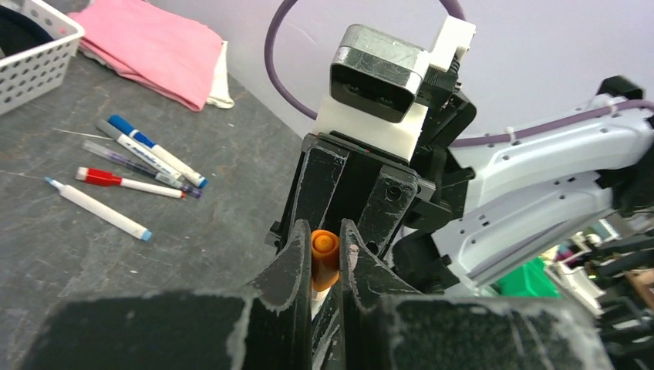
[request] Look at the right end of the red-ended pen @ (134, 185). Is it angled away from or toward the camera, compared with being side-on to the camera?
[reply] Away.
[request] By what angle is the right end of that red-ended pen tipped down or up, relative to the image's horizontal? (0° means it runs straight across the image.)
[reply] Down by 12°.
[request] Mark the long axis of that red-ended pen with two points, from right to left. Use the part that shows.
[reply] (184, 195) and (76, 172)
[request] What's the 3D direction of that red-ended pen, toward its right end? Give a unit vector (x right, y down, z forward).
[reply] [0.72, 0.23, 0.65]
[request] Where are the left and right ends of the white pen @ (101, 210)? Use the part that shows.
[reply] (44, 178) and (149, 237)
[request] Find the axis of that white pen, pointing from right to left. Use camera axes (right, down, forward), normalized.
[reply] [-0.79, -0.56, -0.24]
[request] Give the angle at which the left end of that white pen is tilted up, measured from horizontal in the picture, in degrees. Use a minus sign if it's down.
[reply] 29
